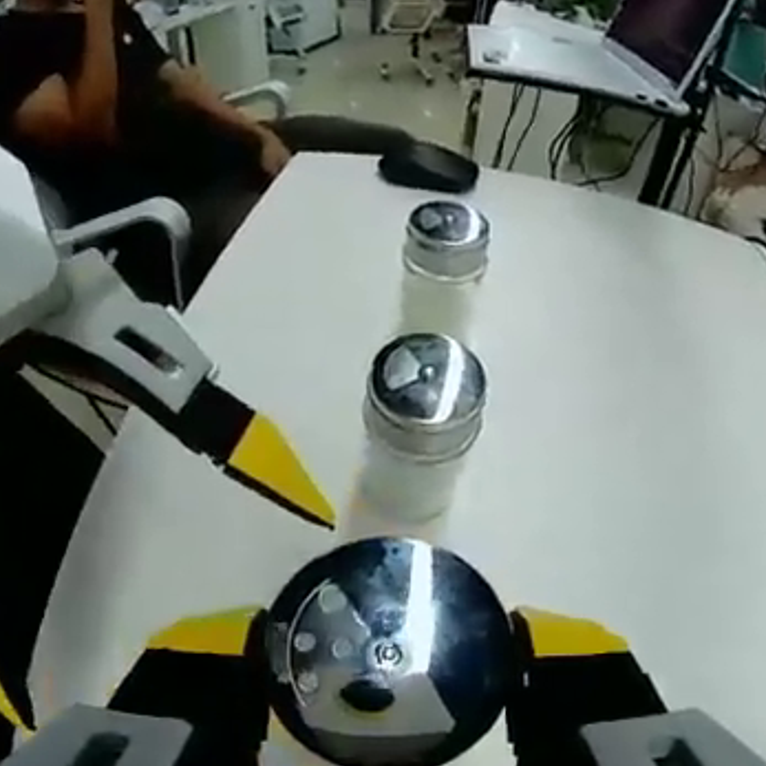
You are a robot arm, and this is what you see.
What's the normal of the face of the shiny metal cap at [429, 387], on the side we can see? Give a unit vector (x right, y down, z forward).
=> (0.02, -0.56, -0.83)
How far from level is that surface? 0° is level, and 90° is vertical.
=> 4 degrees.
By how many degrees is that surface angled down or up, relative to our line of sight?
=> Up by 33 degrees.
